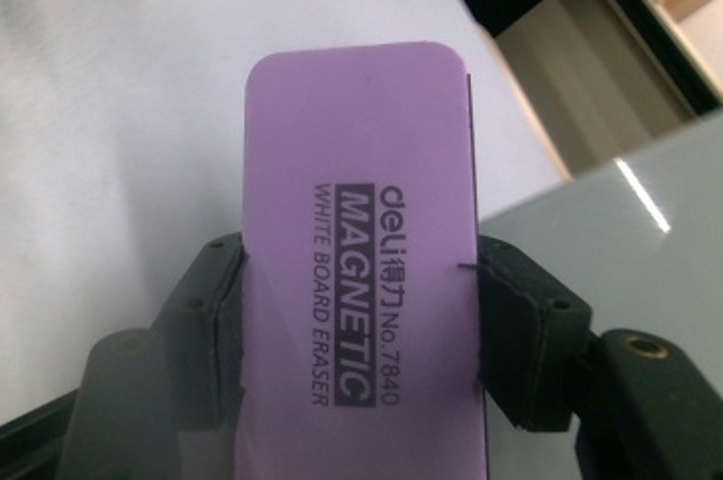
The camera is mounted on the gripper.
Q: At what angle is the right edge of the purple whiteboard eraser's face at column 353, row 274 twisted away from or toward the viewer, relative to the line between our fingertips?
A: 8° toward the viewer
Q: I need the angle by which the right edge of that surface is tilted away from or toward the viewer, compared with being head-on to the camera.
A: 2° toward the viewer
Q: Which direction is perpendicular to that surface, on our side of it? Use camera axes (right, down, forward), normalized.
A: x=-0.02, y=-0.13, z=-0.99
